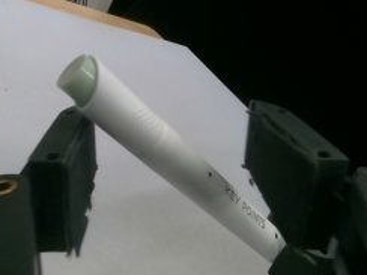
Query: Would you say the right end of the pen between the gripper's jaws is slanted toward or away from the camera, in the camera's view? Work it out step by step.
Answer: Ends: right column 280, row 252; left column 67, row 67
Axis, left to right (right, down, forward): (0.57, 0.55, 0.61)
Result: Away.
